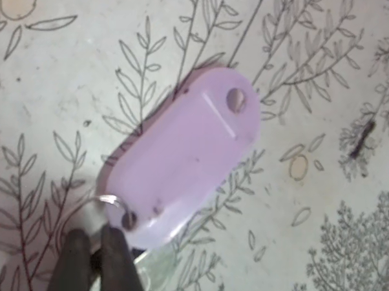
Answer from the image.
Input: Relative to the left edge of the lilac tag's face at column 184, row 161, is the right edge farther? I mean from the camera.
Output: yes
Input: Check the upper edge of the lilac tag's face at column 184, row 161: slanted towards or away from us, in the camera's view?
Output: towards us
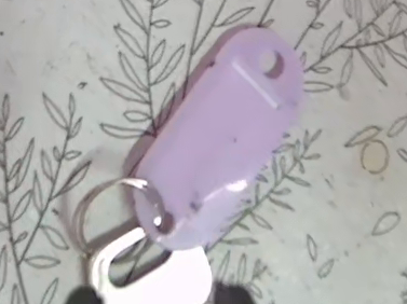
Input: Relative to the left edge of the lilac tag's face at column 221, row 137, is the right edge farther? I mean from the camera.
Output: yes
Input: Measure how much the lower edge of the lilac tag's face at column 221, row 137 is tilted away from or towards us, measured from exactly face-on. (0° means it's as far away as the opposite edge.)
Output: 4° away from us
